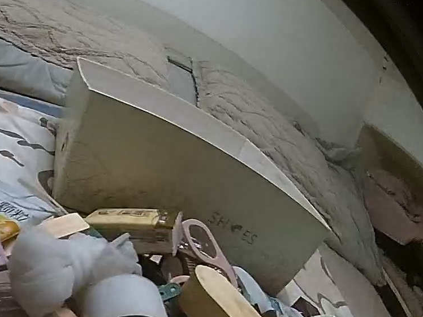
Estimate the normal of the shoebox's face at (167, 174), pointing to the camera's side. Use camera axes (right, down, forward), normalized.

[0.31, 0.39, -0.86]

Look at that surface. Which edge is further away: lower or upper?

the lower edge

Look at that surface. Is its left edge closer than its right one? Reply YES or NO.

YES

